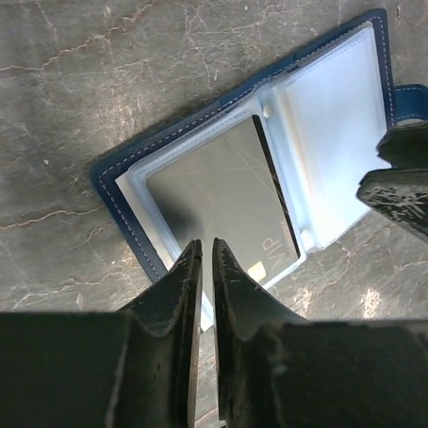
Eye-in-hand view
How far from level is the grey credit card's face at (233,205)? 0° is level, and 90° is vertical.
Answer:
3°
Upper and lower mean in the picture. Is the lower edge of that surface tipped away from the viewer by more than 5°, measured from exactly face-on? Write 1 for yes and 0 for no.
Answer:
1
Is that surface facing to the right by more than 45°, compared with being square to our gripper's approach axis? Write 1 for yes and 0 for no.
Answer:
0
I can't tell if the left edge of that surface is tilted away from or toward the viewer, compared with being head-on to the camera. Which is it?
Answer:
toward
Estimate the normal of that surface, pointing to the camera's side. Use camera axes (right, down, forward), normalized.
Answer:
[0.45, 0.34, -0.83]
